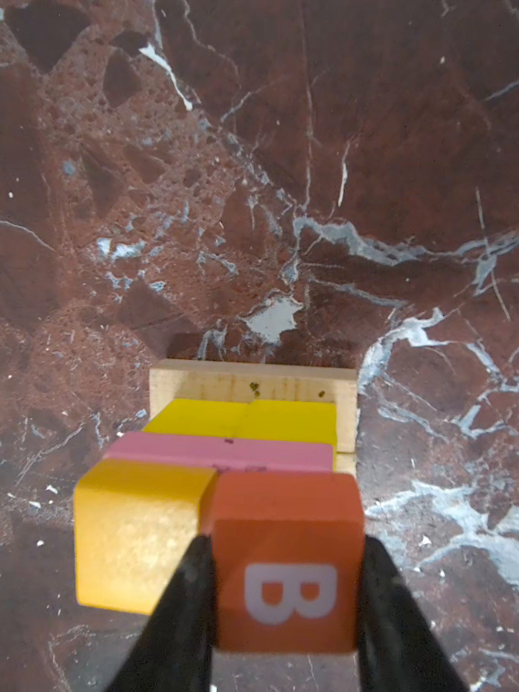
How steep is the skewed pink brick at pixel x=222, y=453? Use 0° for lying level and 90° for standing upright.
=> 2 deg.
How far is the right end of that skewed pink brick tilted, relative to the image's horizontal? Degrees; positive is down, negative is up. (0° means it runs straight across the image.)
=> 4
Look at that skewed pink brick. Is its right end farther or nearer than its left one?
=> Nearer.
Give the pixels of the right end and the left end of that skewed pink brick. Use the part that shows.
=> x=334, y=461 and x=105, y=444
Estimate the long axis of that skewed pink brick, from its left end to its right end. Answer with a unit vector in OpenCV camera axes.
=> (0.99, 0.05, -0.14)
